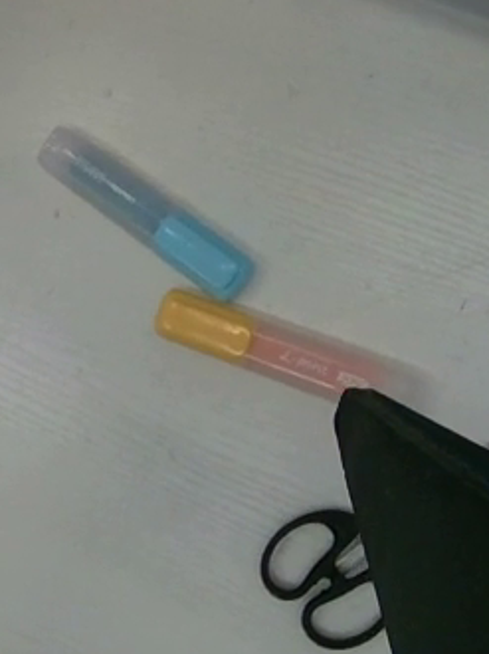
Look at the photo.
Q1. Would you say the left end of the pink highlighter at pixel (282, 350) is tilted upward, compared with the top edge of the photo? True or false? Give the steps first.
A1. Ends: left (157, 312); right (415, 391)
Result: true

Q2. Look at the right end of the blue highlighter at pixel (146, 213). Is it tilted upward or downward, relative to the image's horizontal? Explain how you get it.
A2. Ends: right (244, 287); left (47, 138)
Result: down

